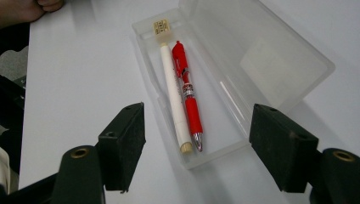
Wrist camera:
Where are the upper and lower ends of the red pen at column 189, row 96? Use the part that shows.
column 176, row 41 and column 201, row 150
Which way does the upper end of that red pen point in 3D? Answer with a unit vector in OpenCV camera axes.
(-0.16, -0.83, 0.53)
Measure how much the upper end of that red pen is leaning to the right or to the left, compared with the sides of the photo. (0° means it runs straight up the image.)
13 degrees left
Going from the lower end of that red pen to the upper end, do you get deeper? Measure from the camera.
yes
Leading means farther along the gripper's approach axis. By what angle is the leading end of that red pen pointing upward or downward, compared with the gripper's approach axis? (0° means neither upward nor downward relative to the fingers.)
39 degrees up
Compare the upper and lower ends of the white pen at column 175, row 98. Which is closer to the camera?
lower
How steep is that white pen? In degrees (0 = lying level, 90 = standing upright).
0 degrees
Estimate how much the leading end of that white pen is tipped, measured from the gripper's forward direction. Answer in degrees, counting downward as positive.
-38
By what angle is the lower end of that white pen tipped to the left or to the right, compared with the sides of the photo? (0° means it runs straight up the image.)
12 degrees right
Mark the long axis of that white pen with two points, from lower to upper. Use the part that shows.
column 186, row 153 and column 163, row 43
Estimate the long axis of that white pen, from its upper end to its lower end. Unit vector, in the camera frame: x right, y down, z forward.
(0.18, 0.82, -0.54)
